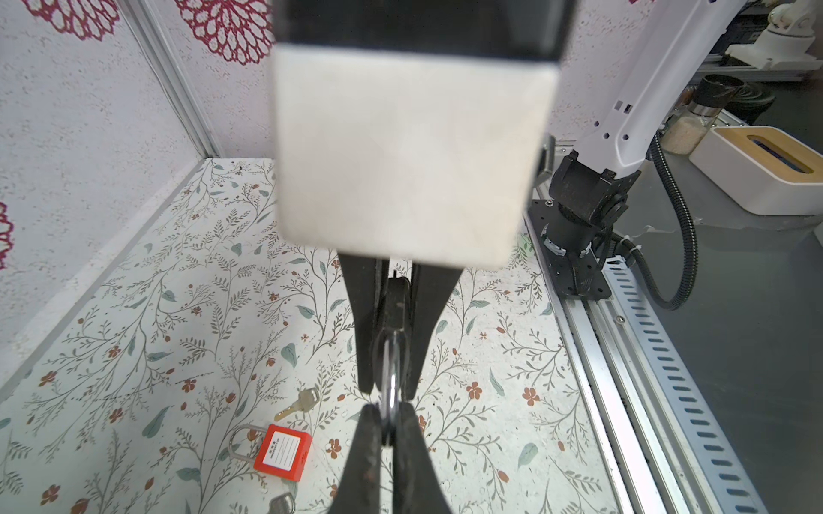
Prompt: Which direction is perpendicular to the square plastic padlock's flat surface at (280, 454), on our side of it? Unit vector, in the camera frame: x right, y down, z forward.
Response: [0.00, -0.65, -0.76]

